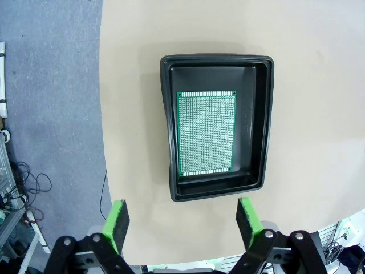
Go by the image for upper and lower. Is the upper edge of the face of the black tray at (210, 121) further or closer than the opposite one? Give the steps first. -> Normal (right, down, forward): x=0.14, y=0.36, z=-0.92
Result: closer
